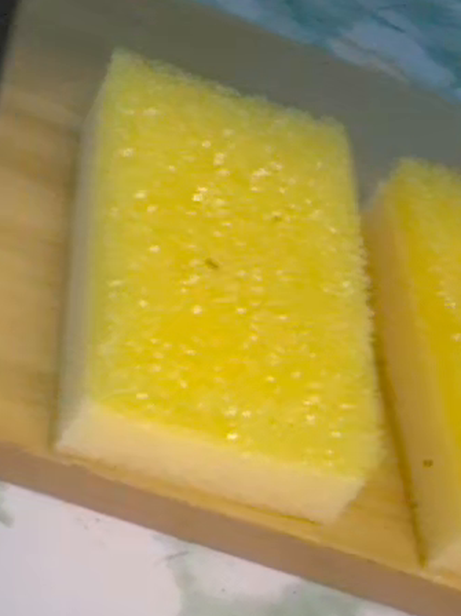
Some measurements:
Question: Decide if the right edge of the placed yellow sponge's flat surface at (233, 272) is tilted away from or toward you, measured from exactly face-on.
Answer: Away

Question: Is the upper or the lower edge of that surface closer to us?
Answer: Lower

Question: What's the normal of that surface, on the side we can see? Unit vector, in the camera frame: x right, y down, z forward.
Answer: (0.43, -0.71, -0.56)

